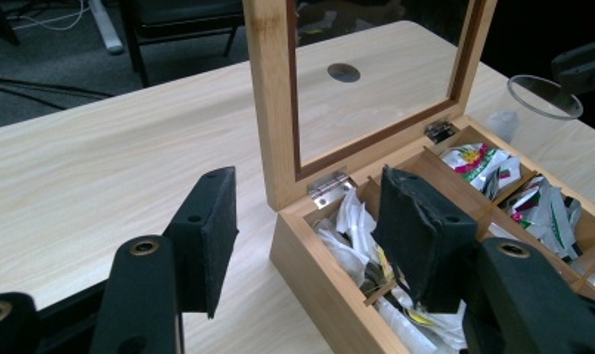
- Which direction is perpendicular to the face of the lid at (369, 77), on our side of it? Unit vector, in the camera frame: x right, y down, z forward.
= [0.60, 0.45, -0.66]
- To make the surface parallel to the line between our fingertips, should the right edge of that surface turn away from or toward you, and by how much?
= Turn it 35° toward me
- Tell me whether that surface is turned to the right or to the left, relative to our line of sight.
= Right
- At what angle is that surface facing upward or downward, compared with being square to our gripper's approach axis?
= 15° down
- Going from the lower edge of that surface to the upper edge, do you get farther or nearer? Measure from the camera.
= Nearer
